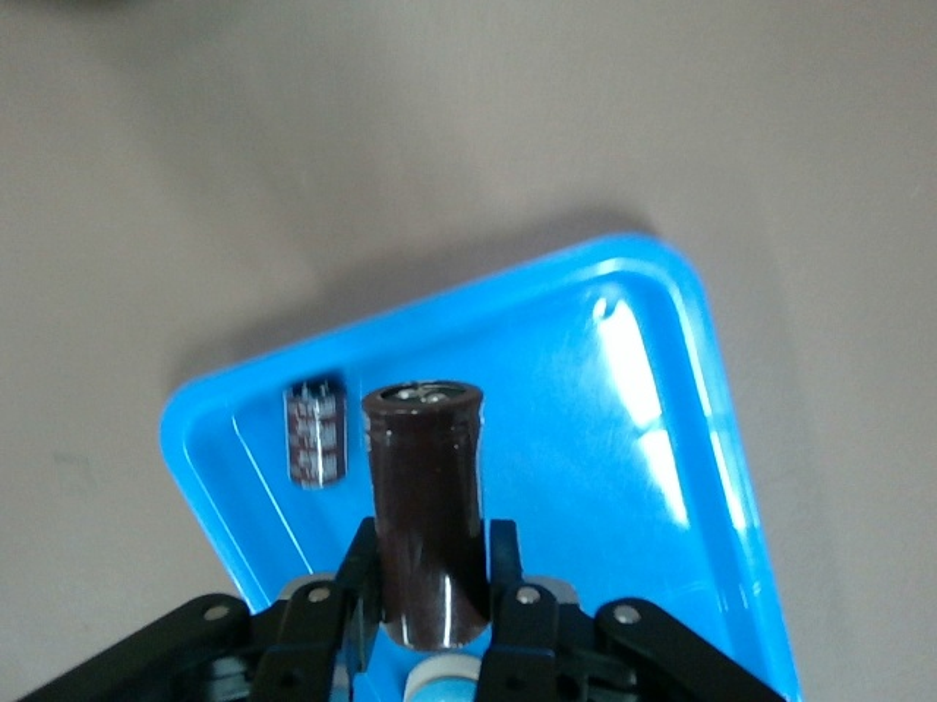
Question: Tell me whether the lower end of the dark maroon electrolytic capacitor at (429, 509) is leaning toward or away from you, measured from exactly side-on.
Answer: away

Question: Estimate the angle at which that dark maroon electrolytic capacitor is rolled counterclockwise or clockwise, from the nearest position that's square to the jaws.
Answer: CCW by 2°

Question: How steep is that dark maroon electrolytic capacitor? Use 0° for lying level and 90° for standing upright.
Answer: 10°

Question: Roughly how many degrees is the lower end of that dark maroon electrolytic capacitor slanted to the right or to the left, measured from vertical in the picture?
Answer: right by 3°

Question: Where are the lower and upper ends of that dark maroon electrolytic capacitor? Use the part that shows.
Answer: (438, 650) and (421, 382)

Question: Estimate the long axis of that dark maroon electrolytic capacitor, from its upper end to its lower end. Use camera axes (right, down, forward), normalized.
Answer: x=0.05, y=0.99, z=0.12

